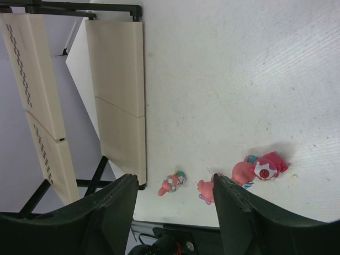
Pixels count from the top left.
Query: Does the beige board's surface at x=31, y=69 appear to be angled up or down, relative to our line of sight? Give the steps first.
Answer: Normal (right, down, forward): (-0.73, 0.27, -0.62)
Result: Down
